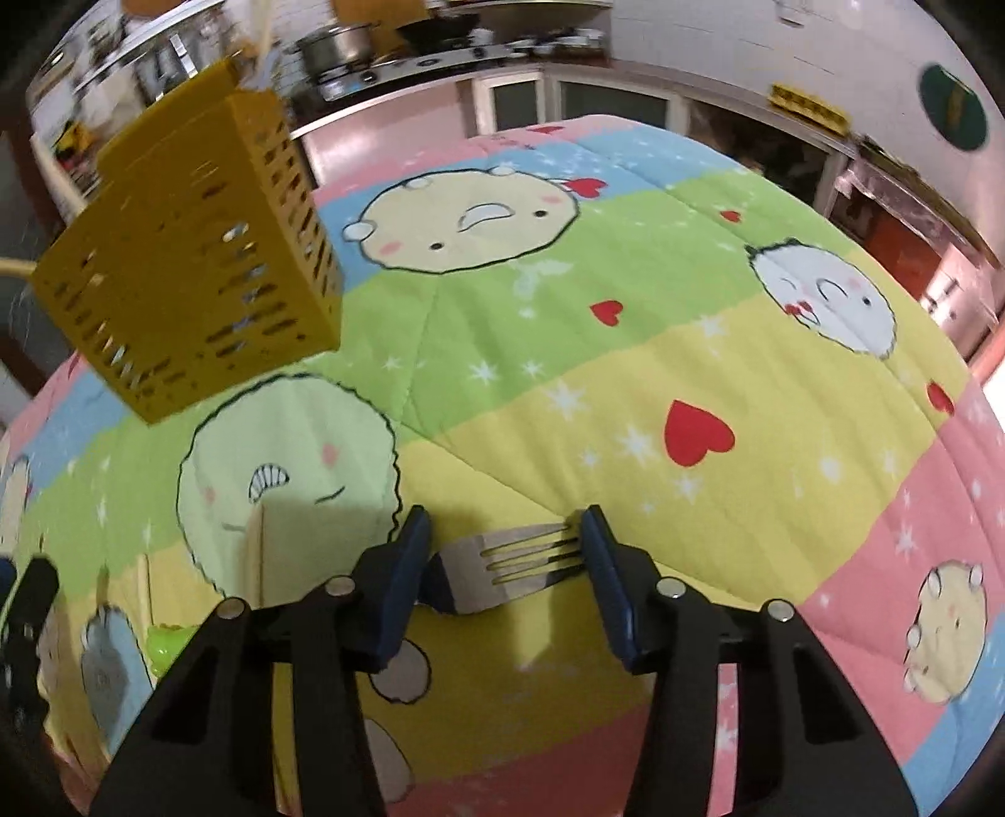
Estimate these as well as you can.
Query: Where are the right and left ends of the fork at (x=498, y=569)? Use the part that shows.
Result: (x=578, y=542) and (x=416, y=591)
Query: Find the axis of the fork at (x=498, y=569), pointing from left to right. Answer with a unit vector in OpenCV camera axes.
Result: x=0.95, y=-0.28, z=0.09
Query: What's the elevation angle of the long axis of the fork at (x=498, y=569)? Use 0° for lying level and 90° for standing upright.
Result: 3 deg
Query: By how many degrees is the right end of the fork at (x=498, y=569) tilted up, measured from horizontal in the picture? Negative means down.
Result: 17
